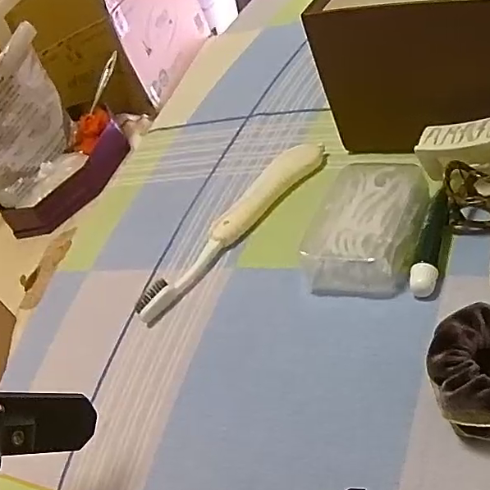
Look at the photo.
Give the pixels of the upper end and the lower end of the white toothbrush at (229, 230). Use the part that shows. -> (318, 139) and (146, 327)
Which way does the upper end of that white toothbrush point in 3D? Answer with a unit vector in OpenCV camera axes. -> x=0.66, y=-0.70, z=0.26
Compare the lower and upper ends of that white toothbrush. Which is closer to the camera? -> lower
